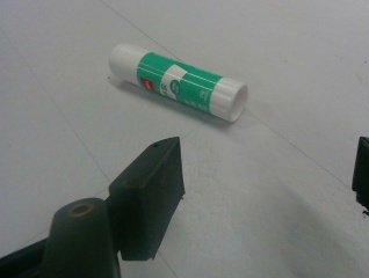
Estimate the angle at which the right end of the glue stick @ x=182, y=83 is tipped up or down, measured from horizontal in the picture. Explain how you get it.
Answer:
Ends: right x=244, y=105; left x=110, y=56
Result: 20 degrees down
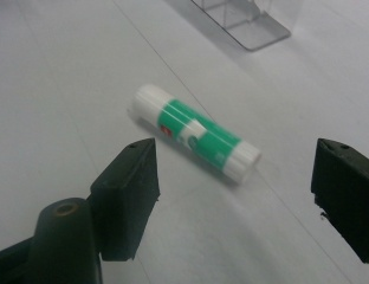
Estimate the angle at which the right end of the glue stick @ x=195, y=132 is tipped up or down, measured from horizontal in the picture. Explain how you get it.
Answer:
Ends: right x=252, y=169; left x=136, y=94
Result: 33 degrees down
